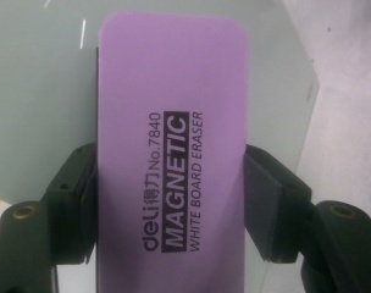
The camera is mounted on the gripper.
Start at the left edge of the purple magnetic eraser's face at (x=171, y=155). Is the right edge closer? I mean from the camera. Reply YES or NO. NO
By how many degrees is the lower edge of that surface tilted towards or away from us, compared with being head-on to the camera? 3 deg away
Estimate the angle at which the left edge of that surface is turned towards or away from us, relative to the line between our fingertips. 6 deg towards
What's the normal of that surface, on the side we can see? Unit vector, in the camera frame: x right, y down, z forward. [0.26, 0.01, -0.97]
